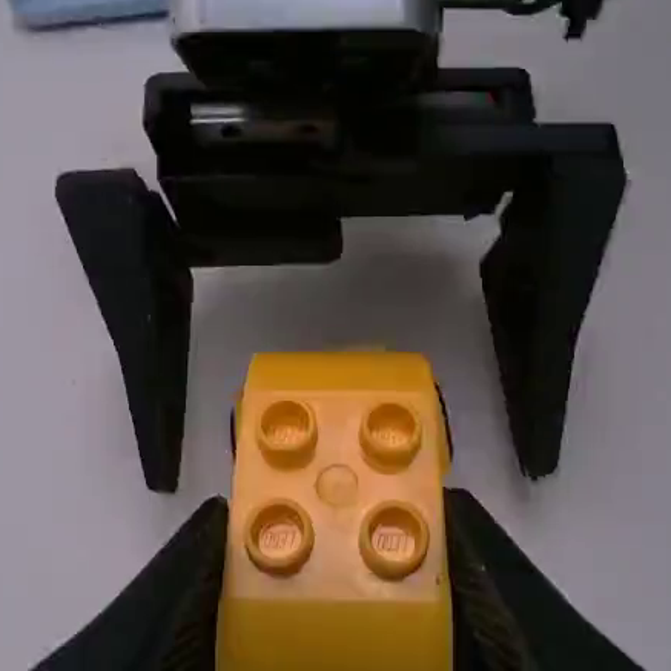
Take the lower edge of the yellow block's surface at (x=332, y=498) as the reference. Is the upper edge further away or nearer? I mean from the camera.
Further away.

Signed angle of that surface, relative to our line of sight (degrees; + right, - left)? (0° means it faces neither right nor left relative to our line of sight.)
-2

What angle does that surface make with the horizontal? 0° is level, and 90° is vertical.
7°.

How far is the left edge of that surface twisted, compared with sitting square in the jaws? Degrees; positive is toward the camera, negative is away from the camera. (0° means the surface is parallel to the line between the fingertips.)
-2

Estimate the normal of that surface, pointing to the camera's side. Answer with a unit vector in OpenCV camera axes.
x=-0.04, y=-0.52, z=-0.85

